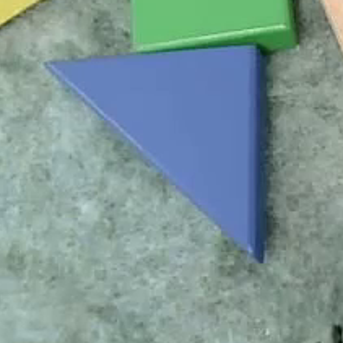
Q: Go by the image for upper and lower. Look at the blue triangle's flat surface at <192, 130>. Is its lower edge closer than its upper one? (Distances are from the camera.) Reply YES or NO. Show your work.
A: Normal (right, down, forward): (-0.38, -0.30, -0.87)
Result: YES
